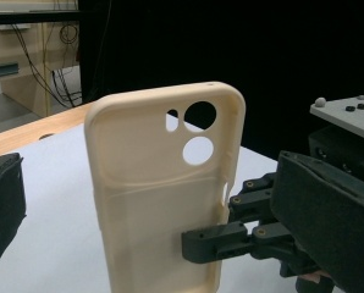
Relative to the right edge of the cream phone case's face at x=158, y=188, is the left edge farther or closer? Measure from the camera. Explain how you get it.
Normal (right, down, forward): x=0.39, y=0.42, z=-0.82
Result: Closer.
